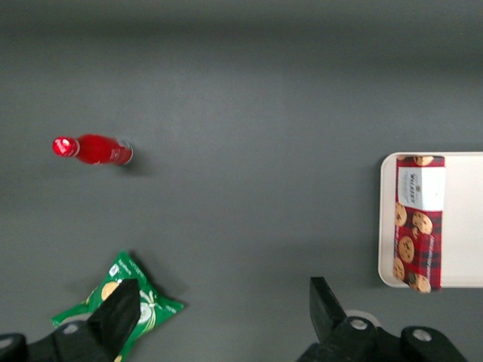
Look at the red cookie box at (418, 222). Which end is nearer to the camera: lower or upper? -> Upper
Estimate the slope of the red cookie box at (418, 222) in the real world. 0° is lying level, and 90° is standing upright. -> 4°
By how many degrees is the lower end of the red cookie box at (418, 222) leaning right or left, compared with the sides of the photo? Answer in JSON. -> {"direction": "left", "degrees": 3}
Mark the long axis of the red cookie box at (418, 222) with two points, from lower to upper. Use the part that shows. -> (414, 290) and (421, 155)
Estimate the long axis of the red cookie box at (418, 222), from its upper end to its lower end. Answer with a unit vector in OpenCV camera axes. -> x=0.04, y=0.99, z=0.13
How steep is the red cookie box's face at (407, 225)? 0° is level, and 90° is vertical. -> 88°
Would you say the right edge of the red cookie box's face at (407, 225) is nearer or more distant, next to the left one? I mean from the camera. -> Nearer
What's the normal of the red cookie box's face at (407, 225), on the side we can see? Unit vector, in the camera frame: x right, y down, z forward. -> x=-1.00, y=0.04, z=-0.03
